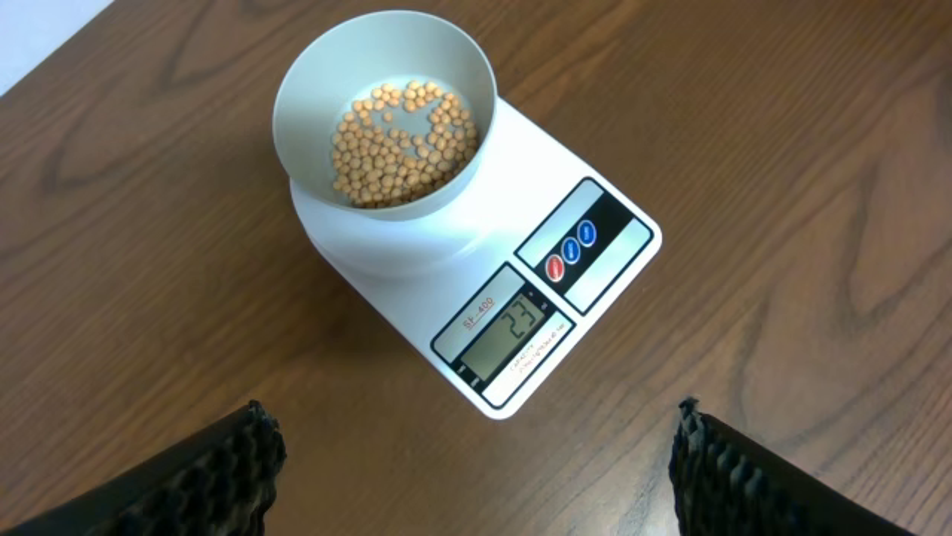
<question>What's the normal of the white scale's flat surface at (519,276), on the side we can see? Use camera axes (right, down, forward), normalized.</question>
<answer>x=-0.02, y=-0.19, z=-0.98</answer>
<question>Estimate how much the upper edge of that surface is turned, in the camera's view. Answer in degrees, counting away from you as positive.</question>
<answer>10</answer>
